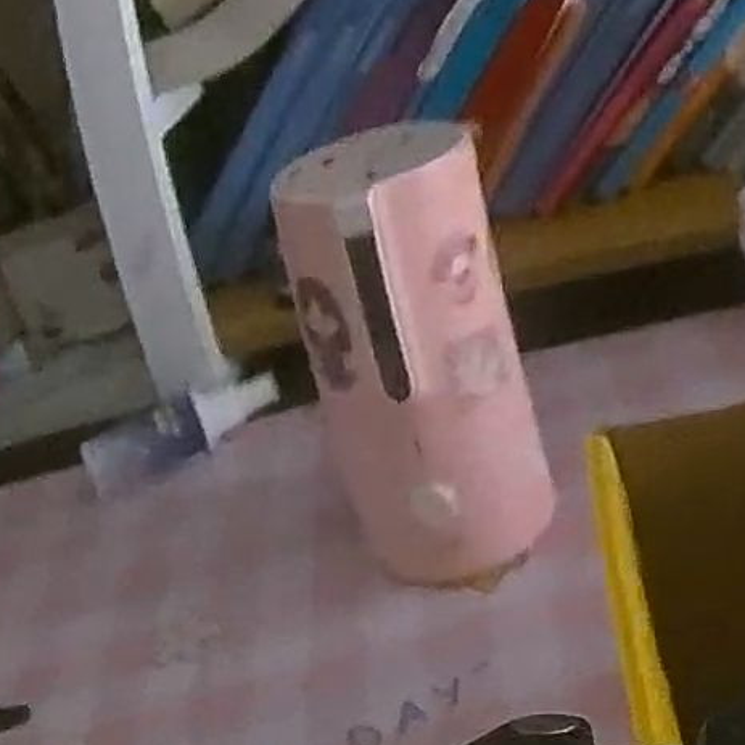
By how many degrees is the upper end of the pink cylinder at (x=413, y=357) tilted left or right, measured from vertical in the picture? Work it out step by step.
Ends: upper (x=374, y=129); lower (x=469, y=581)
Result: left by 12 degrees

